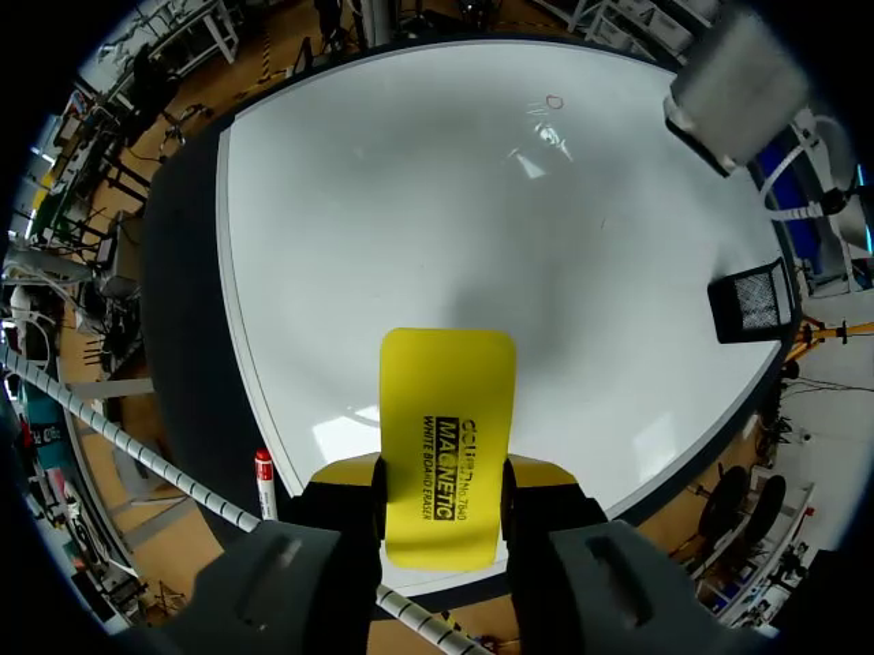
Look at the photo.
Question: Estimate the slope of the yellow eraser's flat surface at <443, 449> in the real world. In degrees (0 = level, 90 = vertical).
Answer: 3 degrees

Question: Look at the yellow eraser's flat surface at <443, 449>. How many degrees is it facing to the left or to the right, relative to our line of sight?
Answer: Left by 1 degree

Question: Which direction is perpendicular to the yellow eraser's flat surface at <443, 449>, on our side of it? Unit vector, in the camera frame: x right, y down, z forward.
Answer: (-0.03, -0.08, -1.00)

